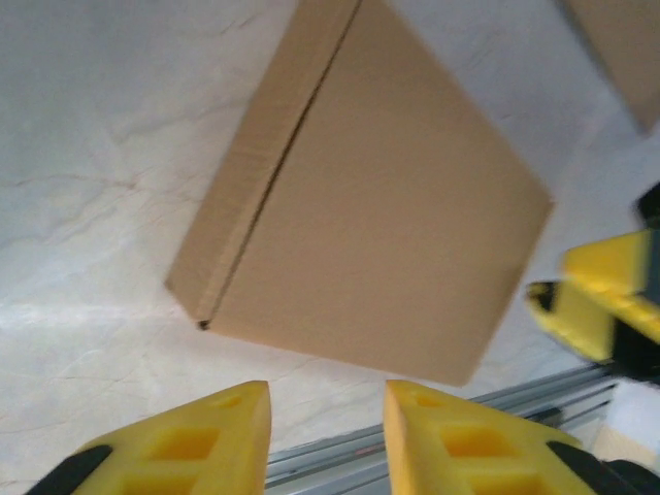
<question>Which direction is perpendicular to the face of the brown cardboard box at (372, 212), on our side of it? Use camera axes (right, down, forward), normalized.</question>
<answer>(0.57, 0.25, -0.78)</answer>
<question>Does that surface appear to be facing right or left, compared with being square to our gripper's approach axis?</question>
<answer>right</answer>
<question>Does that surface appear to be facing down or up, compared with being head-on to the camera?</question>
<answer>down</answer>
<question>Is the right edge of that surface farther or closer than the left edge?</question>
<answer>farther</answer>
